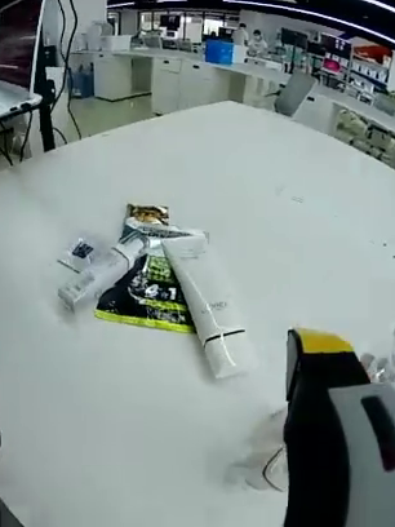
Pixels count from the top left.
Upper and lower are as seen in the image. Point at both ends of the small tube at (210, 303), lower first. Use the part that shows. (238, 374) and (181, 232)
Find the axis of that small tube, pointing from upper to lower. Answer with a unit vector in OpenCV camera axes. (0.30, 0.67, -0.68)
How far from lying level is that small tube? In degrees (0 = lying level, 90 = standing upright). 5 deg
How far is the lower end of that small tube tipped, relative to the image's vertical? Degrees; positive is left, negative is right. -22
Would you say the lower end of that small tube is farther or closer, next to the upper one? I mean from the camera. closer
